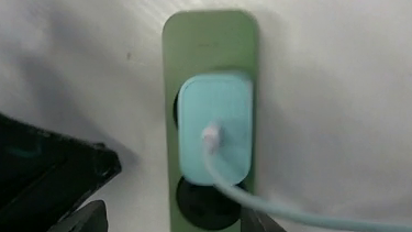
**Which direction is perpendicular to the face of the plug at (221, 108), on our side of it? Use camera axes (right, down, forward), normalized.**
[-0.15, 0.16, -0.98]

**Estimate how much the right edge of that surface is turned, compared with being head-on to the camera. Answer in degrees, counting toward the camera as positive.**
7

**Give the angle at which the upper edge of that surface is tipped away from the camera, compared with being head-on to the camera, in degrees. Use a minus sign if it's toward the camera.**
-8

